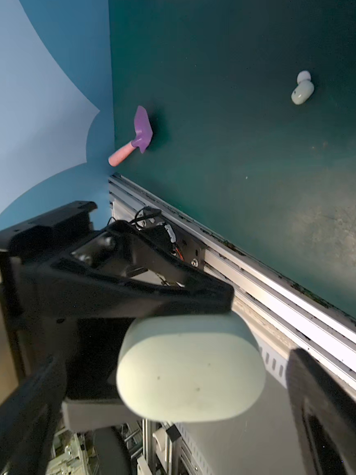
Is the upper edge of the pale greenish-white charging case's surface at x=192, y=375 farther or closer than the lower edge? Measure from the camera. closer
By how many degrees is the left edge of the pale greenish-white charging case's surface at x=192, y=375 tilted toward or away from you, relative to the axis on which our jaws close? 4 deg away
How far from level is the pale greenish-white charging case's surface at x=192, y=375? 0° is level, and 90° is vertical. 54 deg
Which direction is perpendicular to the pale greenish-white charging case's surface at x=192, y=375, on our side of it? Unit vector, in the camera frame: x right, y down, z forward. [-0.03, 0.11, -0.99]
